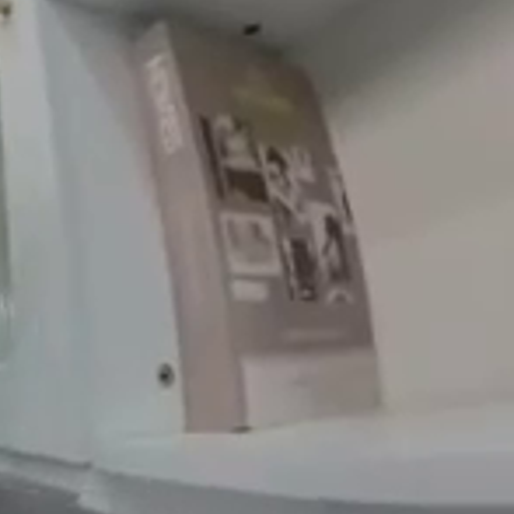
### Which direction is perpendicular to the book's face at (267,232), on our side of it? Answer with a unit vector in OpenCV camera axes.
x=0.76, y=-0.26, z=-0.59

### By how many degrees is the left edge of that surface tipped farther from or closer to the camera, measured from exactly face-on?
closer by 53 degrees

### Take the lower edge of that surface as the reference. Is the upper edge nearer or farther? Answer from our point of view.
farther

